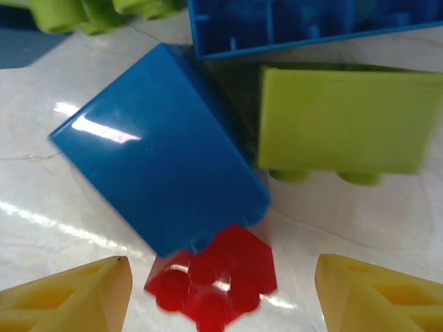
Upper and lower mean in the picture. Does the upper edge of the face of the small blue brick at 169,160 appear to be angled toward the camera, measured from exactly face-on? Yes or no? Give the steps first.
Normal (right, down, forward): (-0.07, 0.38, -0.92)
Result: yes
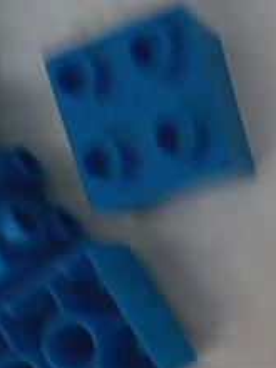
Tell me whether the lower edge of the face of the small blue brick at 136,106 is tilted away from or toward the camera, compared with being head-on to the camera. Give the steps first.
Normal (right, down, forward): (-0.38, -0.11, -0.92)
Result: toward
